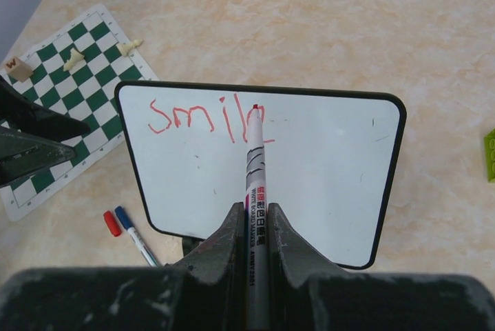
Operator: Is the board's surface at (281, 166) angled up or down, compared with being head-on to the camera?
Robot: Down.
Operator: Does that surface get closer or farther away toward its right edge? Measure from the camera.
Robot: Closer.
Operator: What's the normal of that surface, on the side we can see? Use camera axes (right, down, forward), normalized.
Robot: (-0.31, 0.46, -0.83)
